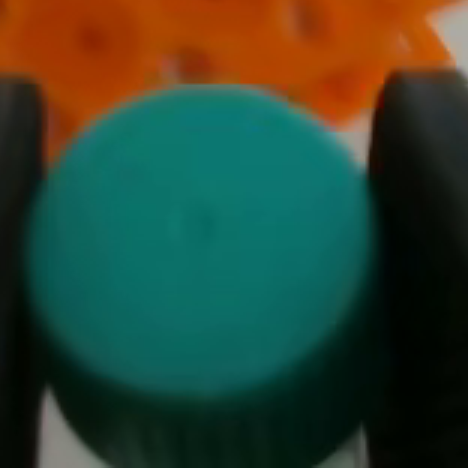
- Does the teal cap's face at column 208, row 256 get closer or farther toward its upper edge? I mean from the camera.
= Farther.
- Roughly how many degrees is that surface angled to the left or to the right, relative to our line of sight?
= 4 deg to the right.
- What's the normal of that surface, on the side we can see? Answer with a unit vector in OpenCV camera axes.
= (0.07, -0.48, -0.87)
